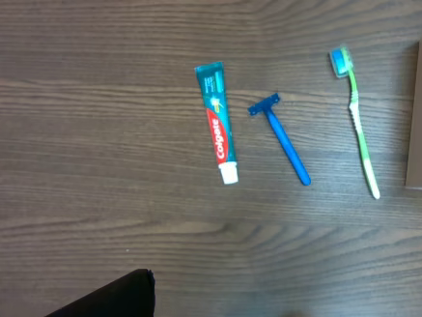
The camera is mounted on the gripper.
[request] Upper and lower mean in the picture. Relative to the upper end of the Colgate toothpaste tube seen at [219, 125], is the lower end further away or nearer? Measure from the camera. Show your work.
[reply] Ends: lower [230, 184]; upper [208, 63]
Axis, upper to lower (right, down, forward): [0.16, 0.96, -0.25]
Result: Nearer.
